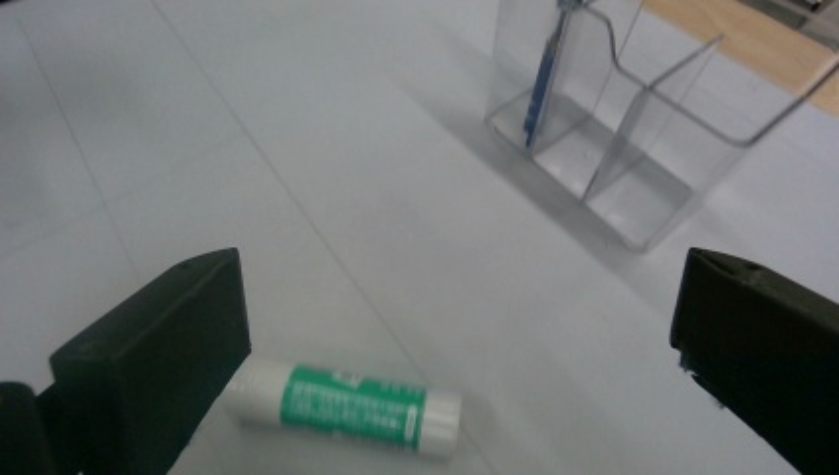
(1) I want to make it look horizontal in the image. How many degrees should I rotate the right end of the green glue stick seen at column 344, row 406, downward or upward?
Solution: Turn it 10 degrees up
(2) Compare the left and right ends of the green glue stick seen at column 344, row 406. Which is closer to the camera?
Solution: Right
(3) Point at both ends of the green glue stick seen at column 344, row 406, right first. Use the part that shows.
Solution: column 458, row 426 and column 226, row 384
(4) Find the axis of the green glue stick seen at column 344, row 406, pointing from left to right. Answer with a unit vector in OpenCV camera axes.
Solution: x=0.99, y=0.13, z=-0.10
